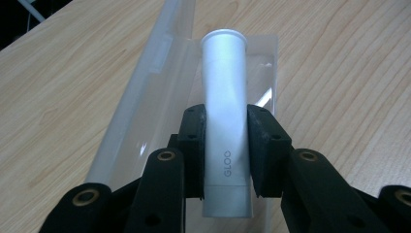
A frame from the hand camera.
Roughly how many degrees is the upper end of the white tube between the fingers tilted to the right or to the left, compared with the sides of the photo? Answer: 1 degree to the left
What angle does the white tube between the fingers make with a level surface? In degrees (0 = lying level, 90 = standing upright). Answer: 14 degrees
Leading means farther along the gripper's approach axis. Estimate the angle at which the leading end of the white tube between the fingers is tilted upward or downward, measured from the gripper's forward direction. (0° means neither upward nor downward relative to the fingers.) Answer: 56 degrees upward
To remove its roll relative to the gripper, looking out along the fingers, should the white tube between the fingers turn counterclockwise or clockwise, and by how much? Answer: 0 degrees
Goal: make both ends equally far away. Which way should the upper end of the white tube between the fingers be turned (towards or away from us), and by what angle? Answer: turn it 16 degrees towards us
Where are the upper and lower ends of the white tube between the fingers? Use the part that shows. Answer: [224, 29] and [227, 217]
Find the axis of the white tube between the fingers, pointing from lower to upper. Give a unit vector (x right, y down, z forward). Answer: (0.01, -0.96, 0.26)
